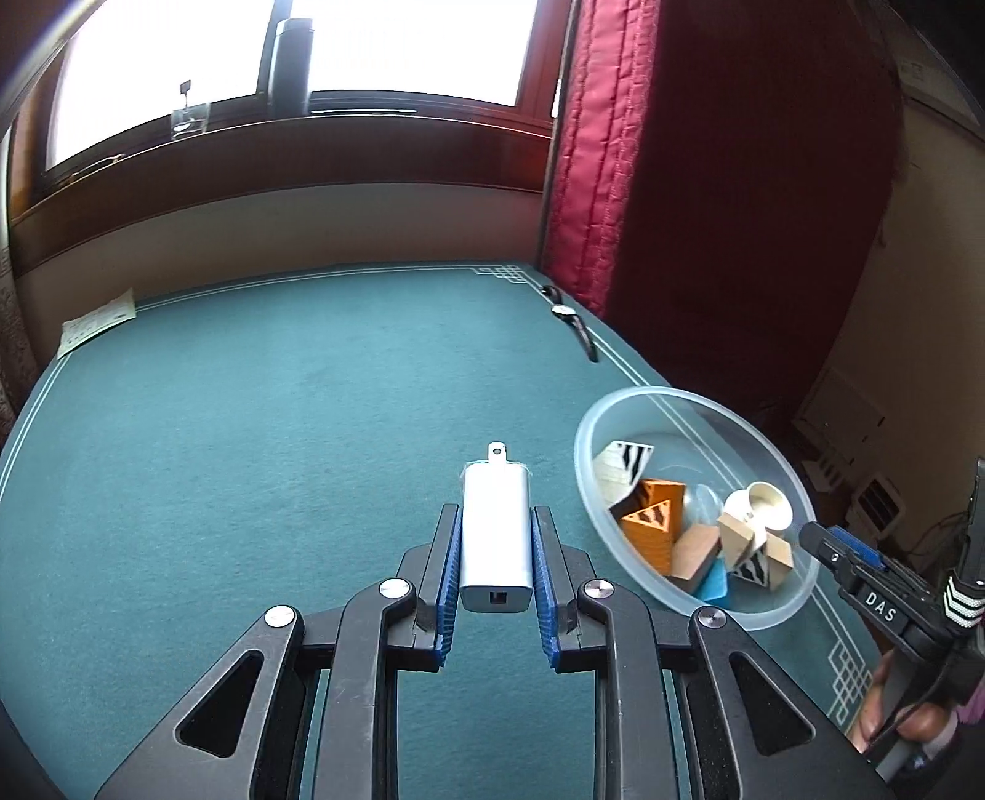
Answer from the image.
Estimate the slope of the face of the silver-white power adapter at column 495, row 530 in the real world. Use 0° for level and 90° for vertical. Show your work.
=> Normal (right, down, forward): (0.12, -0.70, -0.70)
Up: (0.17, -0.76, -0.62)
Result: 7 deg
